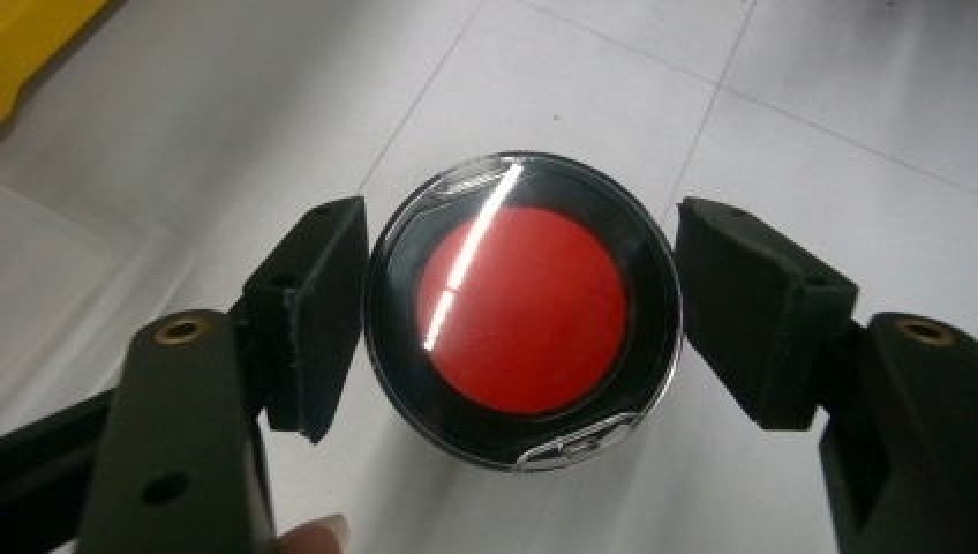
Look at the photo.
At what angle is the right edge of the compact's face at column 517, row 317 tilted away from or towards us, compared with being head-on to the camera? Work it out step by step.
Normal (right, down, forward): x=0.02, y=-0.20, z=-0.98
Result: Away from us by 4°.
